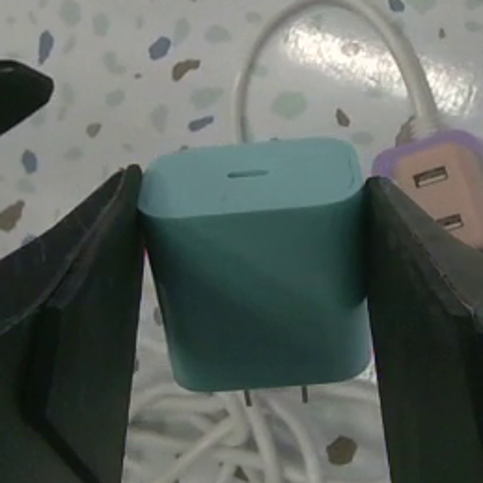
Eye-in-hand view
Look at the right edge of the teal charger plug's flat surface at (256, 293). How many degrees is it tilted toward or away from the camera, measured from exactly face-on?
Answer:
Toward the camera by 1 degree.
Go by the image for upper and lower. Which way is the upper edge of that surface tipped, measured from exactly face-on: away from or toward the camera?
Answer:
Toward the camera.
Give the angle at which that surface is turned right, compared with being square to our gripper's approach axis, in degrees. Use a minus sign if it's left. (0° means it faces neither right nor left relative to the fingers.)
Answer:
-1
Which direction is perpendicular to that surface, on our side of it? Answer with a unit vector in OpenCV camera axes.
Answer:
(-0.04, 0.57, -0.82)
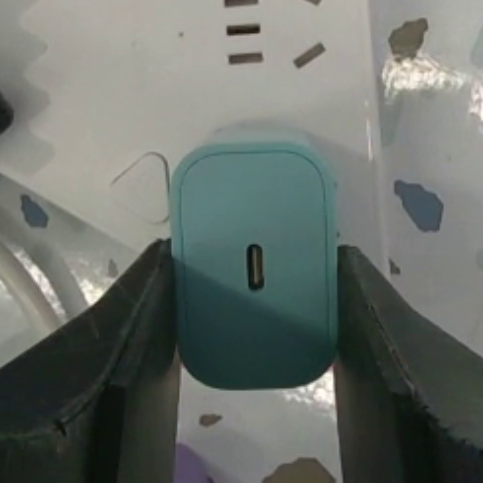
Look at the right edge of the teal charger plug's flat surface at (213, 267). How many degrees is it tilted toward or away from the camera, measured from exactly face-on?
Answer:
Toward the camera by 6 degrees.
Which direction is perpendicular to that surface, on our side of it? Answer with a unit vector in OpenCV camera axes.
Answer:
(-0.06, 0.23, -0.97)
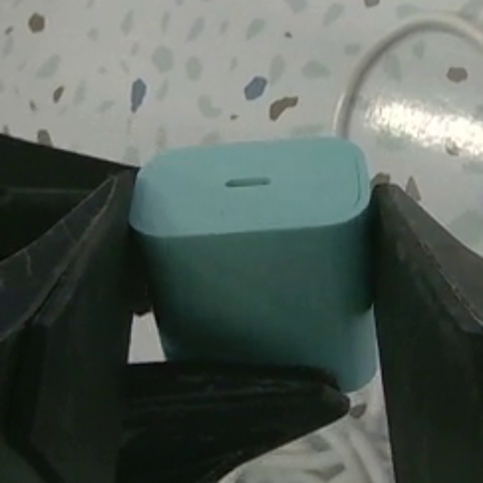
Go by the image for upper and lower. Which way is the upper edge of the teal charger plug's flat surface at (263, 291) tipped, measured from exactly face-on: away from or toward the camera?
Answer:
Toward the camera.
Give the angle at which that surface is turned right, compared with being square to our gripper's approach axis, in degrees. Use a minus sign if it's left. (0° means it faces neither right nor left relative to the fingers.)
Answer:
-3
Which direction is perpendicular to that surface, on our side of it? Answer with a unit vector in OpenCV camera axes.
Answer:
(-0.07, 0.64, -0.77)
